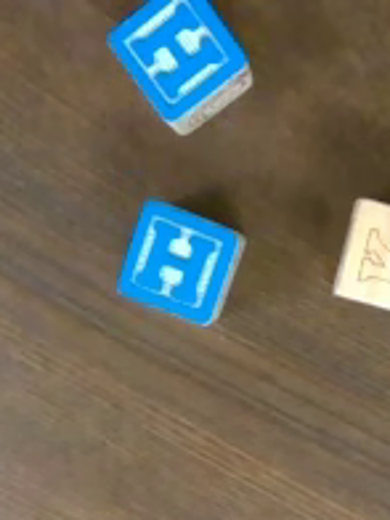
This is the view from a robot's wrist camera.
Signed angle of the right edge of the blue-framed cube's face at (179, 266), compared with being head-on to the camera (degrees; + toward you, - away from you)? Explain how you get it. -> Normal (right, down, forward): [-0.14, 0.01, -0.99]
Result: 9
